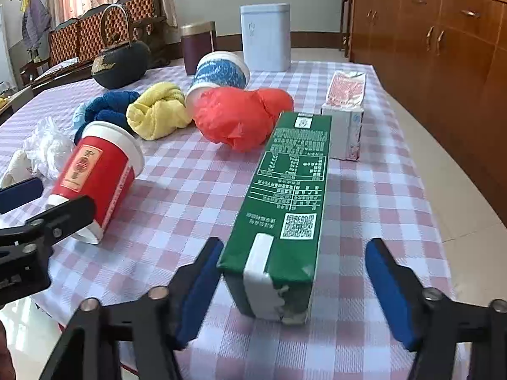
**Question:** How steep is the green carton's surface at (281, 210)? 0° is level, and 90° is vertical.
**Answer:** 1°

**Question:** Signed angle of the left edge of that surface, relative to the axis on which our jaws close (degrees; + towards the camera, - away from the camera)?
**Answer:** -1

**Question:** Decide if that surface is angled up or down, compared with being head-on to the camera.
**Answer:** up

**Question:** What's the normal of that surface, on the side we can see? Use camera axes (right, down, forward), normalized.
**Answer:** [-0.11, -0.72, -0.68]

